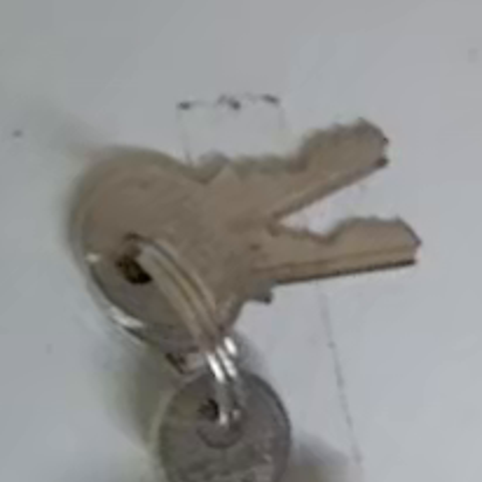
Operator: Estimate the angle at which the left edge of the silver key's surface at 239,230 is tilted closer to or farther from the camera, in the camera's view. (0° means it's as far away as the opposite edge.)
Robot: Closer to the camera by 32°
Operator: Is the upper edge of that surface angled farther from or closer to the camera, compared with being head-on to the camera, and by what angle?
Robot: Farther from the camera by 4°
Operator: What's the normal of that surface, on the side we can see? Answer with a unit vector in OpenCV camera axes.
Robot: x=0.53, y=-0.05, z=-0.84
